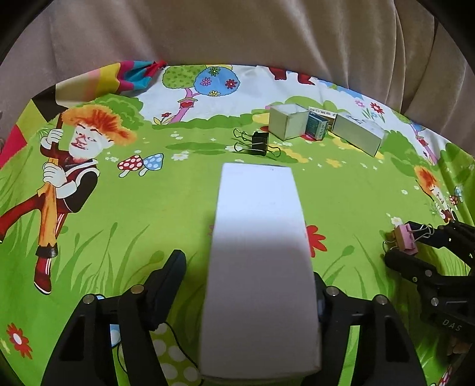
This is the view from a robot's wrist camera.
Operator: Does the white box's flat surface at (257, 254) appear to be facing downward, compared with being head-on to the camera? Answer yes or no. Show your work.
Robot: Normal (right, down, forward): [0.07, -0.68, -0.73]
Result: no
